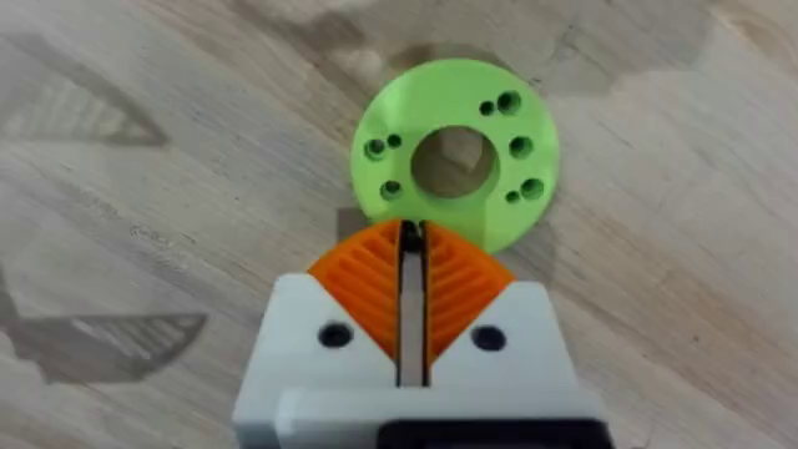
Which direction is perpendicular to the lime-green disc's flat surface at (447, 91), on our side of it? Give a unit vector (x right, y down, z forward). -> (0.00, 0.37, -0.93)
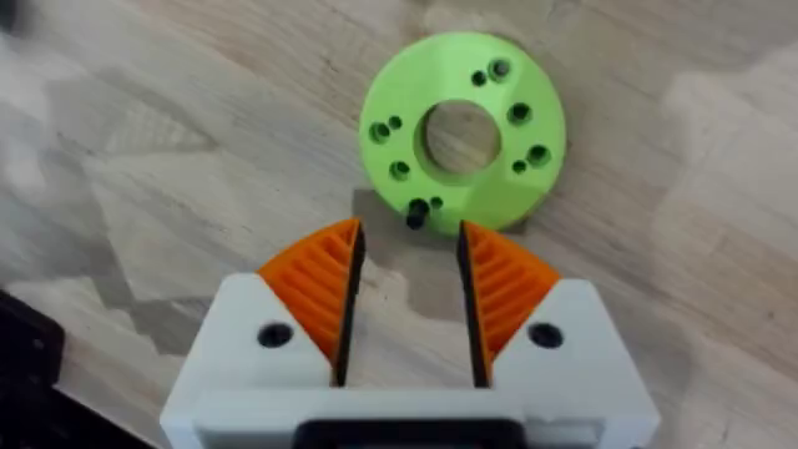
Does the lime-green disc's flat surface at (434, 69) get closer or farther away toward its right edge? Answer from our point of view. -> closer
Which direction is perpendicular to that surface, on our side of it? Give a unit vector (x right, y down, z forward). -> (-0.22, 0.39, -0.90)
